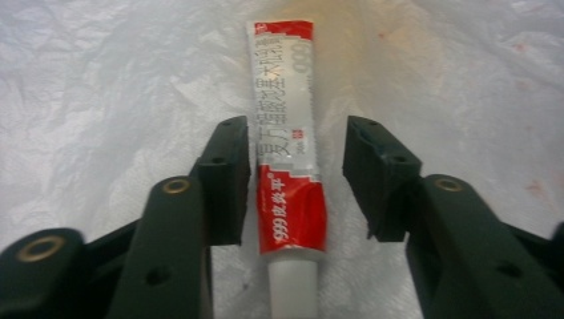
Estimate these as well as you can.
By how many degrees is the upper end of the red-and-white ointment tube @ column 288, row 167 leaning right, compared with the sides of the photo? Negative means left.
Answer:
-4
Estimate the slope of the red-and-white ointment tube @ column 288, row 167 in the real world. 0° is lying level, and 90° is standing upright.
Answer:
5°.
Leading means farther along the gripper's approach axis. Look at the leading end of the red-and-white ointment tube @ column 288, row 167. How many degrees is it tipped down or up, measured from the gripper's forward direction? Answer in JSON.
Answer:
{"direction": "up", "degrees": 43}
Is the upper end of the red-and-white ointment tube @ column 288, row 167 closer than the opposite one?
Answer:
Nope.
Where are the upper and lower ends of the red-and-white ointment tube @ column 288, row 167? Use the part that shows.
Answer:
column 277, row 20 and column 300, row 317
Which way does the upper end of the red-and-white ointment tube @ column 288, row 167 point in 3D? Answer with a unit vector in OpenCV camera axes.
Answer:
[-0.06, -0.87, 0.49]
